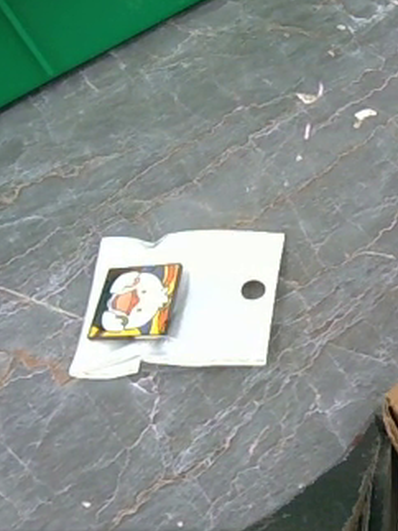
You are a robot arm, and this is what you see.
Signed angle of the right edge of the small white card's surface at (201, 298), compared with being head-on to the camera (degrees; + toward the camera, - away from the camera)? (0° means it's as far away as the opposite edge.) 20
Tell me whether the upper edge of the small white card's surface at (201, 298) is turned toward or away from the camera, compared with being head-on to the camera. Away.
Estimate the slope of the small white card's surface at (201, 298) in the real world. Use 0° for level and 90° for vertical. 4°.
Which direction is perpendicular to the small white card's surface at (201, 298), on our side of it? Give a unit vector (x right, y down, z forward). x=-0.29, y=-0.58, z=-0.76
